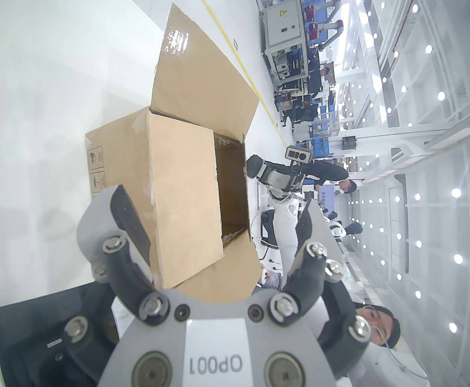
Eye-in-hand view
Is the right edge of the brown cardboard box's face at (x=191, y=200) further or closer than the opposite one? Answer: Further.
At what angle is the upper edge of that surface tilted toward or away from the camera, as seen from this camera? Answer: 0 degrees.
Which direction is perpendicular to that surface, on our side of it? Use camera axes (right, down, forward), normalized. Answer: x=0.86, y=-0.03, z=-0.51
